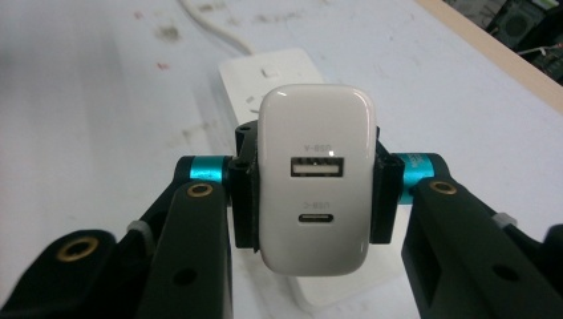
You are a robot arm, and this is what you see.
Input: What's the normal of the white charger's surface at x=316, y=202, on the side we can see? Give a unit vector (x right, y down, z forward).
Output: (-0.01, 0.24, -0.97)
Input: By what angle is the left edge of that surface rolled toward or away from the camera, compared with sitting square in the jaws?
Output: away from the camera by 1°
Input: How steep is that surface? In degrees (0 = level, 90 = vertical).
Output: 47°
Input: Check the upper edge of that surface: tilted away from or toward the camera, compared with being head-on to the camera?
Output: toward the camera
